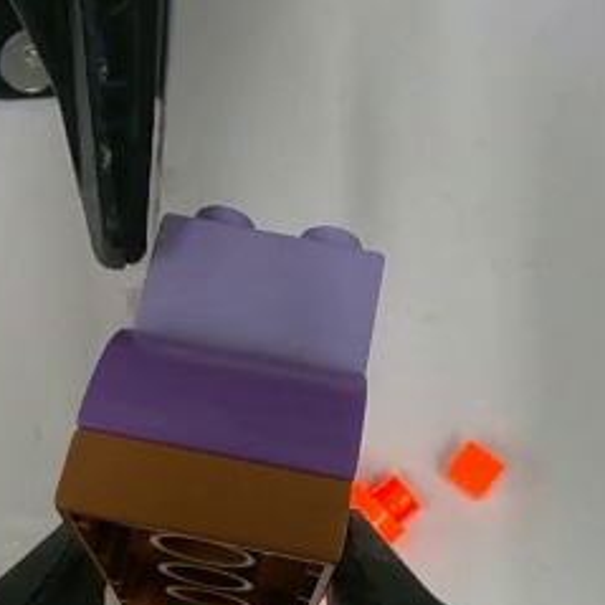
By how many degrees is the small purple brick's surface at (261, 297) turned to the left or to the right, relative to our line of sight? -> 4 degrees right
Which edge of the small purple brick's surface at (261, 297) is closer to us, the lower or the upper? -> lower
